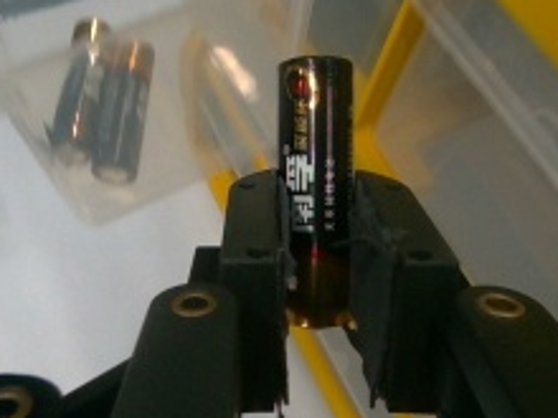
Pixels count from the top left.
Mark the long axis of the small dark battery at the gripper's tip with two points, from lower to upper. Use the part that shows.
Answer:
column 323, row 325 and column 310, row 56
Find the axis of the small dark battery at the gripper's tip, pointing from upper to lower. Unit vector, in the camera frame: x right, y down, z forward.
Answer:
[0.05, 0.99, 0.10]
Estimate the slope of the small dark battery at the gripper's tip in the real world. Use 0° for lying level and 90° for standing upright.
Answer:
29°
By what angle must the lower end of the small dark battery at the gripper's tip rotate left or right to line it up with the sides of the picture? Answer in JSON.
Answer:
{"turn": "left", "degrees": 3}
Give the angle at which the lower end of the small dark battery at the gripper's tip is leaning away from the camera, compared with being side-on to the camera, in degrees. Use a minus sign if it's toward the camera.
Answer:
4
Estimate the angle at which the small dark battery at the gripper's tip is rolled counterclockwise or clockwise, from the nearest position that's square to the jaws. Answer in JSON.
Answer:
{"direction": "counterclockwise", "degrees": 4}
